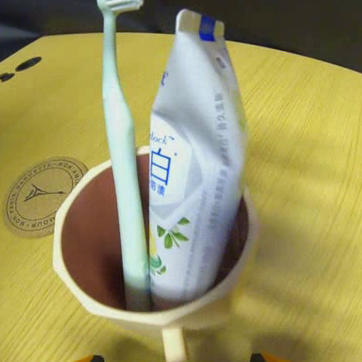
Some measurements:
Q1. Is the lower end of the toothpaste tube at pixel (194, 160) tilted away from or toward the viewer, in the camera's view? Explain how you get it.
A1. Ends: lower (177, 311); upper (206, 11)
Axis, upper to lower (right, down, forward): [-0.07, 0.93, 0.36]
Result: Away.

